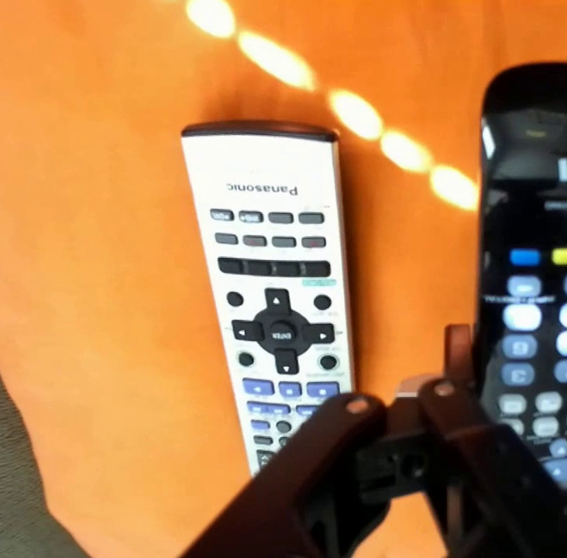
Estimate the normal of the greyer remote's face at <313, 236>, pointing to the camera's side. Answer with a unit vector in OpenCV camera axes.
(-0.25, 0.47, -0.85)
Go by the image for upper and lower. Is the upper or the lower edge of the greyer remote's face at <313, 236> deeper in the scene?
Lower
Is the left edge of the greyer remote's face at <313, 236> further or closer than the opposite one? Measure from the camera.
Further
